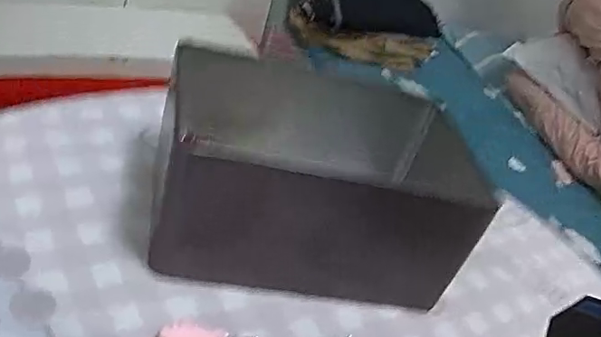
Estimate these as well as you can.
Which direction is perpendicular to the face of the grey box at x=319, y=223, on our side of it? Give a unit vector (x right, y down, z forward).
[0.15, 0.58, -0.80]
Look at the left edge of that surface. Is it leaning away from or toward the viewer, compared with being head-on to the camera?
Toward.
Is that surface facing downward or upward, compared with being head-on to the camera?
Down.
